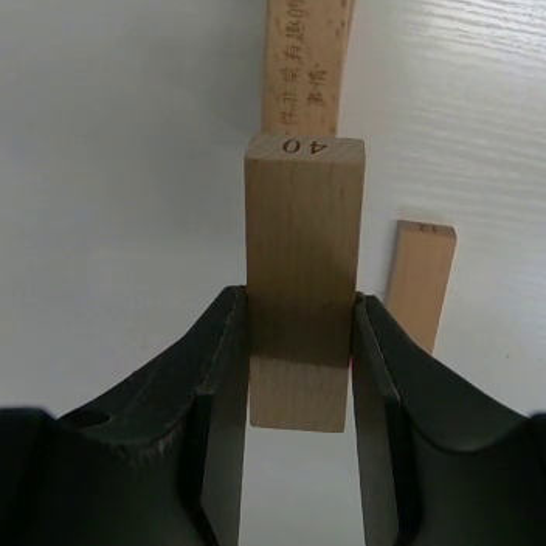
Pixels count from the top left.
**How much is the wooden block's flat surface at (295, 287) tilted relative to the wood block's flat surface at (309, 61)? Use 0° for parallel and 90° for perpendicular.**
6 deg

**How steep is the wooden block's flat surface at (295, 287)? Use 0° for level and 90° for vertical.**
6 deg

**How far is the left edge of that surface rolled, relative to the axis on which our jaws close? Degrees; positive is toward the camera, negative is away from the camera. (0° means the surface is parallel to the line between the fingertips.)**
-5

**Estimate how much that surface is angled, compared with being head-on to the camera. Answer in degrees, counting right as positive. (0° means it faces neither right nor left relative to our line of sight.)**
-7

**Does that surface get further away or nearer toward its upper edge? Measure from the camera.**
Nearer

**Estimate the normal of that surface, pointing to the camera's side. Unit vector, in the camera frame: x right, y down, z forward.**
x=-0.13, y=0.52, z=-0.84

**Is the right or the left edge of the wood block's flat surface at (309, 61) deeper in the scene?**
Left

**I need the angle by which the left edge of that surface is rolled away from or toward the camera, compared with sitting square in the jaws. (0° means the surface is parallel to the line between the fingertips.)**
10 deg away

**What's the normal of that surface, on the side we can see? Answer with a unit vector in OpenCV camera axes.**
x=-0.21, y=0.45, z=-0.87

